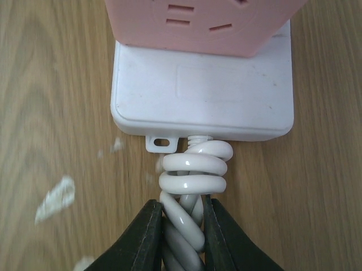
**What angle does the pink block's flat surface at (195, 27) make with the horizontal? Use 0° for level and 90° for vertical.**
88 degrees.

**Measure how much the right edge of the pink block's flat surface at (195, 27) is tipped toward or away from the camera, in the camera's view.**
3 degrees toward.

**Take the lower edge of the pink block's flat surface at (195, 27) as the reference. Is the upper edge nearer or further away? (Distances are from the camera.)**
Nearer.

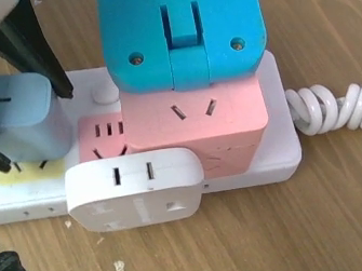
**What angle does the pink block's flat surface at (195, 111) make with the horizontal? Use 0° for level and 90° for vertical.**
7 degrees.

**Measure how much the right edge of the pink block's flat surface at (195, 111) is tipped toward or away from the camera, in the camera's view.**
3 degrees away.

